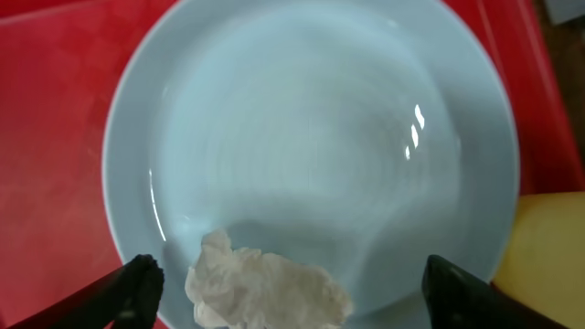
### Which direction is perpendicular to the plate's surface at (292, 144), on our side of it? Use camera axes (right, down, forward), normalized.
(0.19, 0.00, -0.98)

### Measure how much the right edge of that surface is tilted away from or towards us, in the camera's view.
11 deg away.

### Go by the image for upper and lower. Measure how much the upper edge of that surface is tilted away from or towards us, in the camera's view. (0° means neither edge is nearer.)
4 deg away.

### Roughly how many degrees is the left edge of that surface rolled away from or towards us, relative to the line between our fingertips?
11 deg towards.

